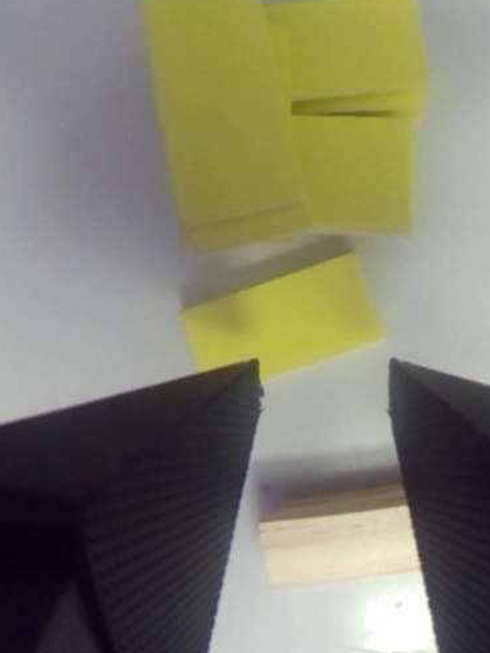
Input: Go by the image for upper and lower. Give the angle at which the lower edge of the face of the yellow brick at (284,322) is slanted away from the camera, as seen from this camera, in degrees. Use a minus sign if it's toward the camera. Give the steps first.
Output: Normal (right, down, forward): [-0.14, 0.12, -0.98]
Result: 7
